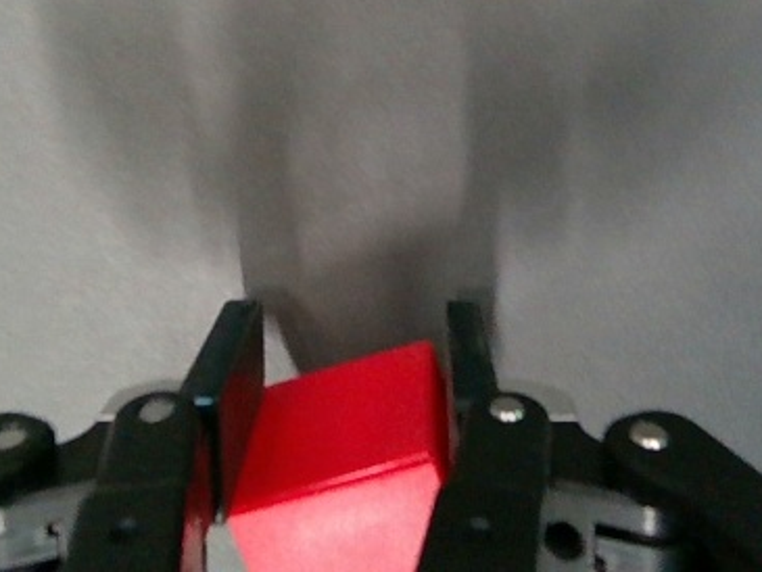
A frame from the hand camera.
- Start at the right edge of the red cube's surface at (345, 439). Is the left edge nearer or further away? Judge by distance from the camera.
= Further away
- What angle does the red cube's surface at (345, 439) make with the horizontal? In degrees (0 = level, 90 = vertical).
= 86°
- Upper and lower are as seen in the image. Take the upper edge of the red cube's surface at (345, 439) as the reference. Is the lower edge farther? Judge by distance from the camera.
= Nope
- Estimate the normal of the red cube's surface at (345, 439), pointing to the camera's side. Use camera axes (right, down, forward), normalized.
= (-0.26, -0.81, -0.52)
